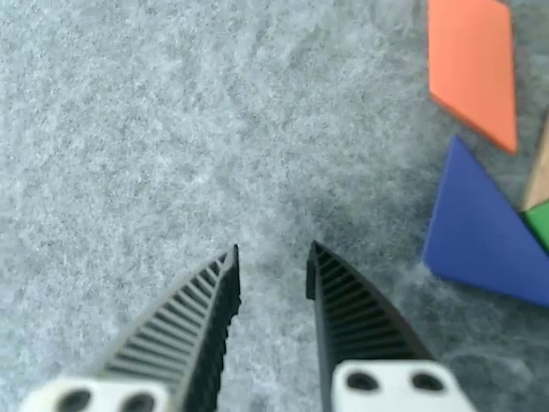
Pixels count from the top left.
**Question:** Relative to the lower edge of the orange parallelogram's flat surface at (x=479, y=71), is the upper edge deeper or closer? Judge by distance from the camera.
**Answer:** deeper

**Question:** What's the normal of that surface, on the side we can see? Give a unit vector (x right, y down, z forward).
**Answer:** [-0.34, -0.15, -0.93]

